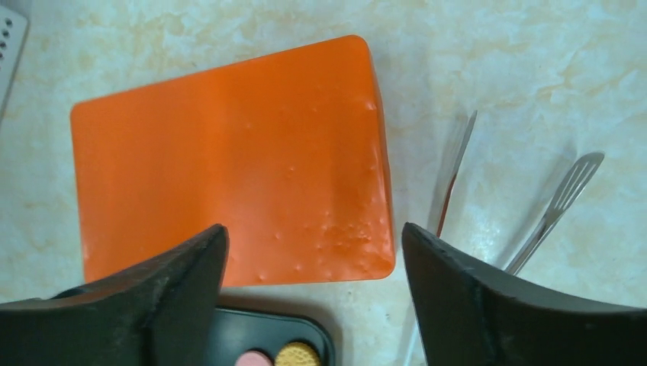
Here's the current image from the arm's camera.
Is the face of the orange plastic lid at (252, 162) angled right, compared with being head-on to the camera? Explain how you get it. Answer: Normal (right, down, forward): [-0.26, 0.00, -0.97]
Result: no
